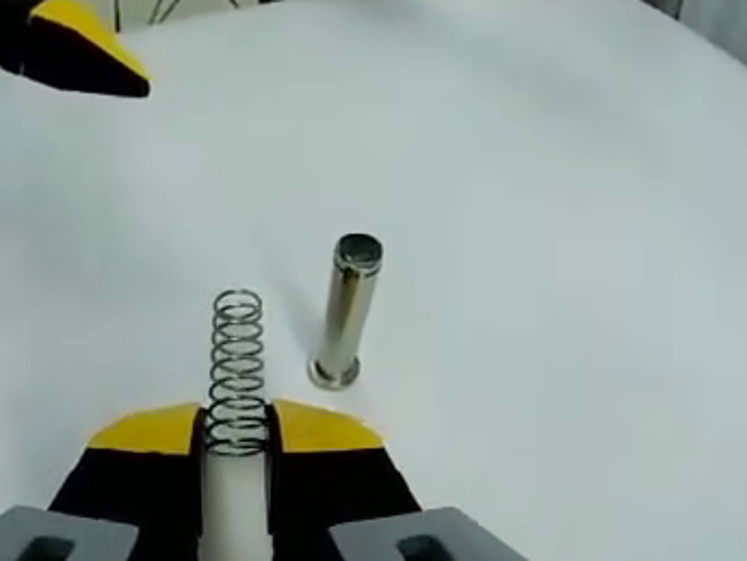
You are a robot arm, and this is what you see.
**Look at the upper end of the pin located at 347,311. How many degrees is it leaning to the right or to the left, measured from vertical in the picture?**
Right by 12 degrees.

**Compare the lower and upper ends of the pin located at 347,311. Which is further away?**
Lower.

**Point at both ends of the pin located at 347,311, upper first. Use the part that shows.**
361,233 and 329,389

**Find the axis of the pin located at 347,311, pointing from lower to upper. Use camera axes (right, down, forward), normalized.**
(0.15, -0.63, -0.76)

